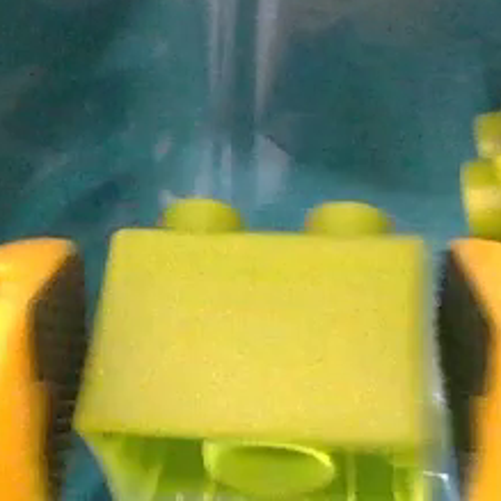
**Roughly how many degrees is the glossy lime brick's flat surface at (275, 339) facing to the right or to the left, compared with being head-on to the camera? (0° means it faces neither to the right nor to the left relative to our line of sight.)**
4 degrees to the left

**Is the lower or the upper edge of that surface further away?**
the upper edge

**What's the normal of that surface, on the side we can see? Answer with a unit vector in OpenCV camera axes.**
x=-0.10, y=-0.37, z=-0.92

